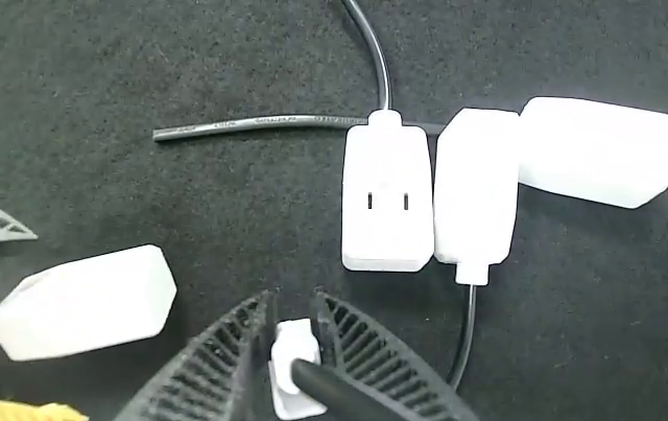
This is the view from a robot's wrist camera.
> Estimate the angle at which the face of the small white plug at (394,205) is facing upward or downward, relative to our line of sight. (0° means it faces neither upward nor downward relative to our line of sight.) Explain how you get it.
Normal (right, down, forward): x=0.00, y=-0.30, z=-0.95
Result: up by 18 degrees
